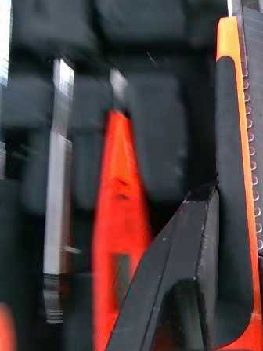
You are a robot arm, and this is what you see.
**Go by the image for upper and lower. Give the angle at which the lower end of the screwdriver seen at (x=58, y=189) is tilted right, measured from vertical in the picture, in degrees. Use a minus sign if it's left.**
-3

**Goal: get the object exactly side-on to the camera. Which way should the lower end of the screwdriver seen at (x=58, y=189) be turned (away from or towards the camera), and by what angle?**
turn it 13 degrees away from the camera

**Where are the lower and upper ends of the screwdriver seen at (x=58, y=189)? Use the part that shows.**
(x=52, y=324) and (x=65, y=59)

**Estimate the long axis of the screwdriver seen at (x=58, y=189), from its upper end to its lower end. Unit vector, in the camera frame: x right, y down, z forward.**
[0.01, 0.97, -0.24]

